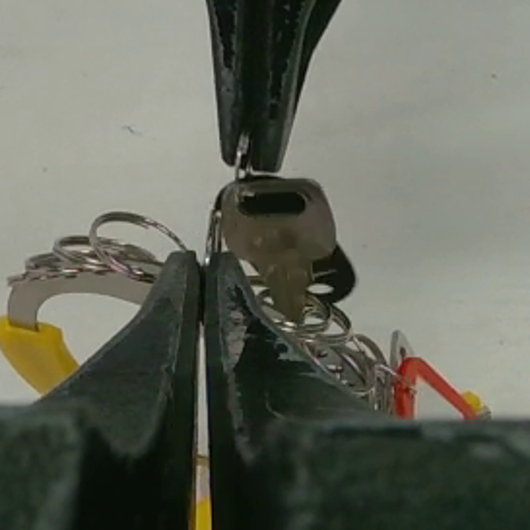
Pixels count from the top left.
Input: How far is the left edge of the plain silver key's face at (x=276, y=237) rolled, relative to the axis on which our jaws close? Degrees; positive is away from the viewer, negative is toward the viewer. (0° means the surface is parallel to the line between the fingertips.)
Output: -7
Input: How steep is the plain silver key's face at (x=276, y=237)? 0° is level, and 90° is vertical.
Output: 63 degrees
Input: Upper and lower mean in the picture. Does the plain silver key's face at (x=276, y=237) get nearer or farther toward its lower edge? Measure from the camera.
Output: Farther
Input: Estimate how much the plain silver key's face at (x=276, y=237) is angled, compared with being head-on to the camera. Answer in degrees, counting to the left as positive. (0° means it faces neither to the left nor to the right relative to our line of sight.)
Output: -12
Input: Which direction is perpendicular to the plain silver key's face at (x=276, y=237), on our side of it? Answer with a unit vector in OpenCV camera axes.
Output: x=0.18, y=0.37, z=-0.91
